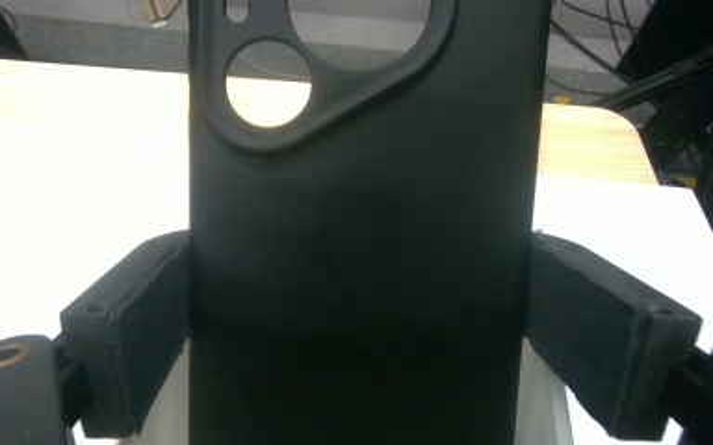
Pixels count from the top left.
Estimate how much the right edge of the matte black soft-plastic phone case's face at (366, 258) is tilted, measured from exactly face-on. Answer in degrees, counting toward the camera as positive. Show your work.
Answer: Normal (right, down, forward): [0.08, 0.09, -0.99]
Result: -6
